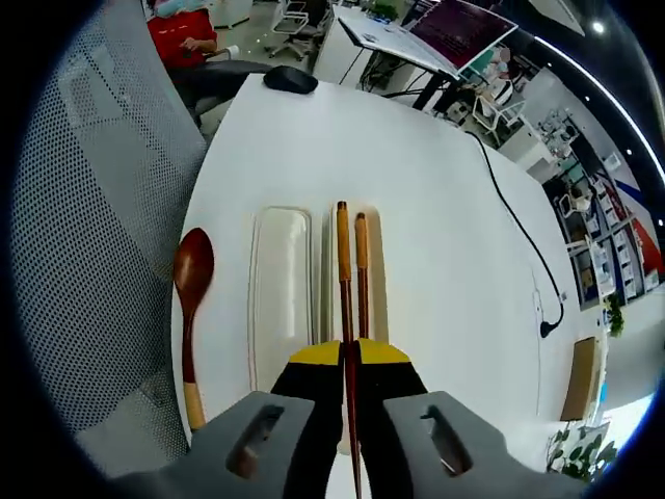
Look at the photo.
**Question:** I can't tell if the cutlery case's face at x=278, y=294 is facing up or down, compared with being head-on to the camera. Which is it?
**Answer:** Up

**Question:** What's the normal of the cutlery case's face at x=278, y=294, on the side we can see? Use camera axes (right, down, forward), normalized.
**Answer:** x=0.28, y=-0.37, z=-0.89

